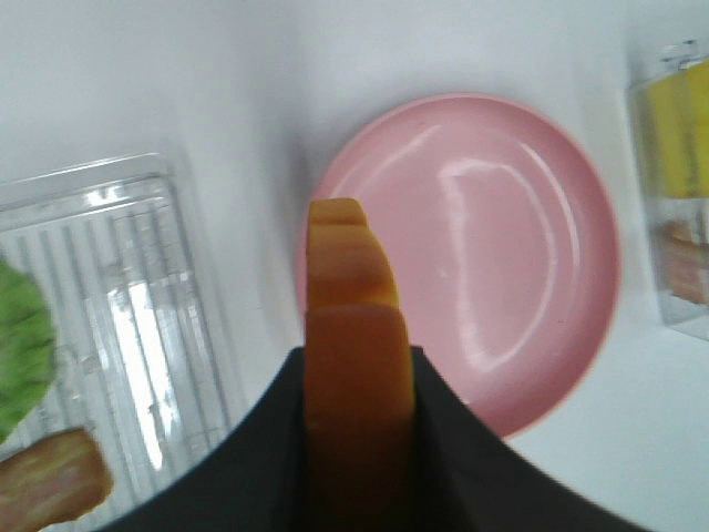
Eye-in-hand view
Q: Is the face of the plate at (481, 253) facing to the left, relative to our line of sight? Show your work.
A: Normal (right, down, forward): [0.24, 0.09, -0.97]
Result: No.
